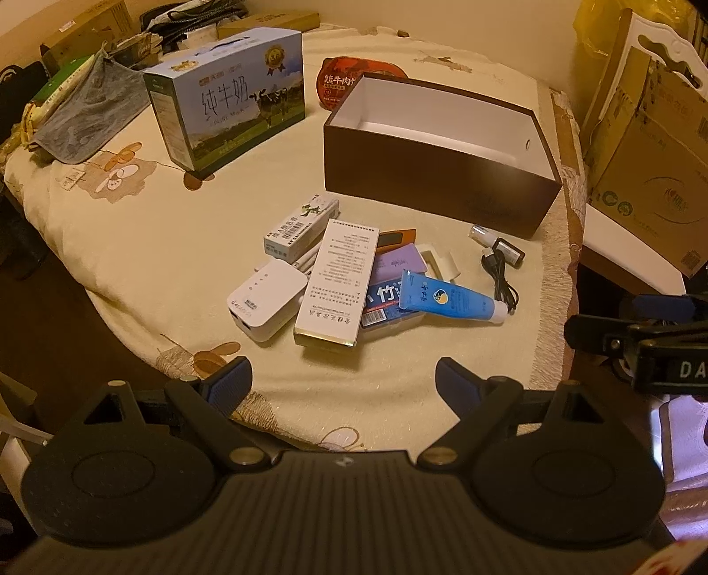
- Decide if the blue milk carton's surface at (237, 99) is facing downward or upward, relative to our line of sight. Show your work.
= Normal (right, down, forward): (0.79, 0.53, -0.31)
Result: Downward.
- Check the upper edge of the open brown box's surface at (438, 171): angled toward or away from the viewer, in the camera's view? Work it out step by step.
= Normal (right, down, forward): (-0.25, 0.81, -0.52)
Result: Toward the viewer.
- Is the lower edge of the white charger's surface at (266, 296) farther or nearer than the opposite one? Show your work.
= Normal (right, down, forward): (0.05, -0.59, -0.81)
Result: Nearer.
